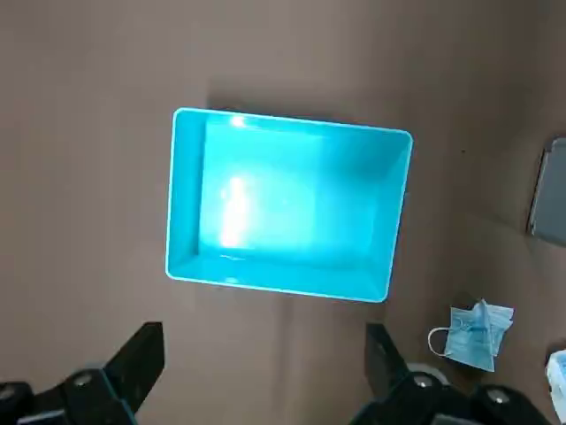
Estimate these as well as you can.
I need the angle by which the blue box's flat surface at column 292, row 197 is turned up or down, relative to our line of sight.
6° down
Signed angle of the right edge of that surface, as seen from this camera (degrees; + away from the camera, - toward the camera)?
-1
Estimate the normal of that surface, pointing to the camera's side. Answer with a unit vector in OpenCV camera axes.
(-0.04, 0.15, -0.99)
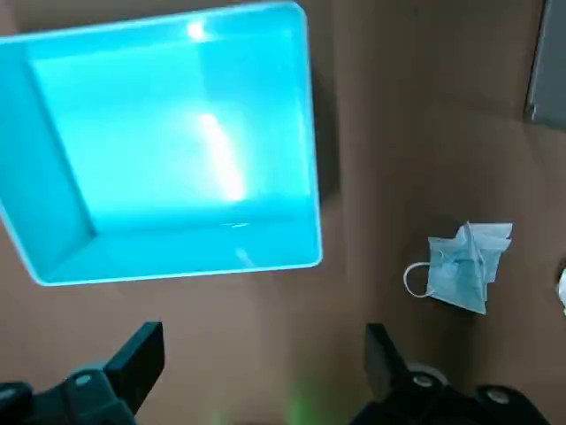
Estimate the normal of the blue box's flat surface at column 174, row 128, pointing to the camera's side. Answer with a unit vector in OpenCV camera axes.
(-0.03, 0.41, -0.91)
